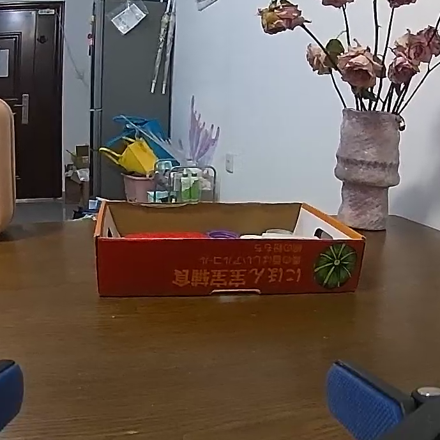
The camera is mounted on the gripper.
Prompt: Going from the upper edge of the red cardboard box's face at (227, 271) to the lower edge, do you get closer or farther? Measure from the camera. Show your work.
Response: Normal (right, down, forward): x=0.20, y=0.26, z=-0.95
Result: farther

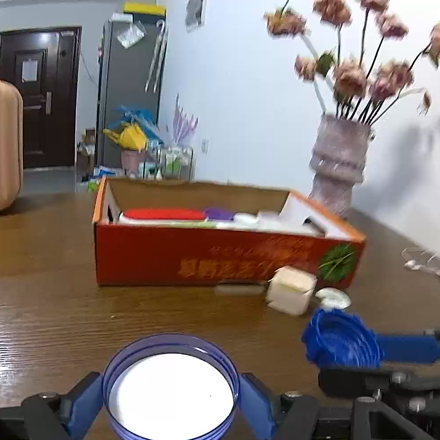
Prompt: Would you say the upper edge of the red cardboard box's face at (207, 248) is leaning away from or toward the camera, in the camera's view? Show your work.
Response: Normal (right, down, forward): x=0.27, y=0.37, z=-0.89
Result: toward the camera

